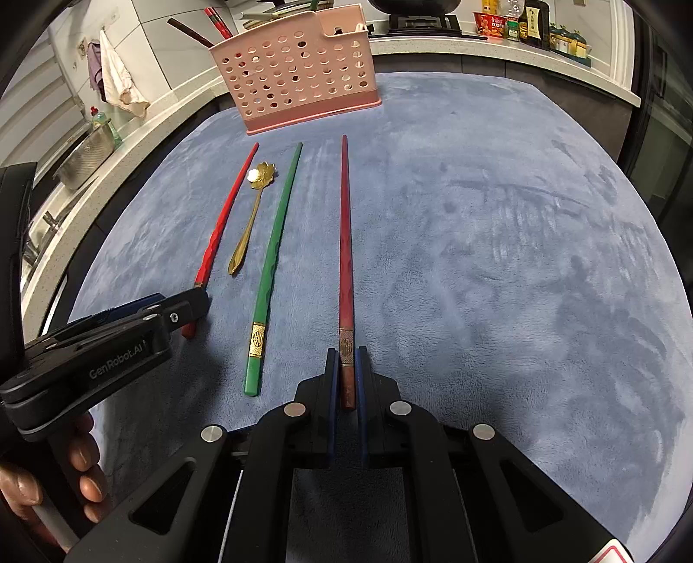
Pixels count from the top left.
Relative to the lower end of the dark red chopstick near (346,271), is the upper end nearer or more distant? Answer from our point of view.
More distant.
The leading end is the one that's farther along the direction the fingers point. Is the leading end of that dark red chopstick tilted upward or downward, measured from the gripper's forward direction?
Up.
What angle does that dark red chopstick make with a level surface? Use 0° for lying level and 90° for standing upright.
1°.
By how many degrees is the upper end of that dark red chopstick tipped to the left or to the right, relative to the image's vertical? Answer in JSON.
{"direction": "left", "degrees": 1}
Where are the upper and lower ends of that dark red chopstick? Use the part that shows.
(344,134) and (348,409)
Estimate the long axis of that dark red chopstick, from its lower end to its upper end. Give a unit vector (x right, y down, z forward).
x=-0.01, y=-0.83, z=0.56
